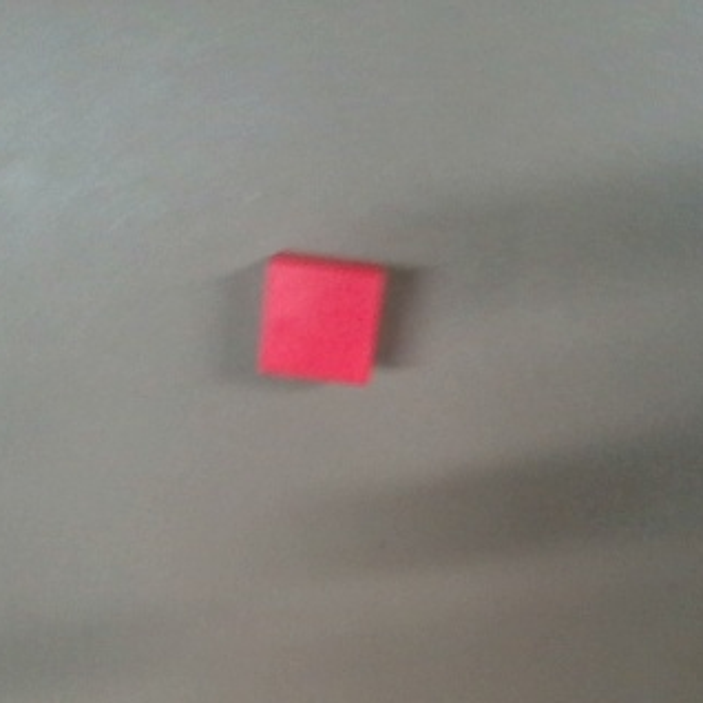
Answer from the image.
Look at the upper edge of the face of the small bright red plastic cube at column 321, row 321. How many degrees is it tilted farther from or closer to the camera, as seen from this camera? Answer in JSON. {"direction": "closer", "degrees": 7}
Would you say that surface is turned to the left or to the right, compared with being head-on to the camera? Left.
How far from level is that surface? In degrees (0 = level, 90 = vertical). 6 degrees.
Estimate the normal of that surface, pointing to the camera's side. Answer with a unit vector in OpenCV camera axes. x=-0.14, y=0.15, z=-0.98
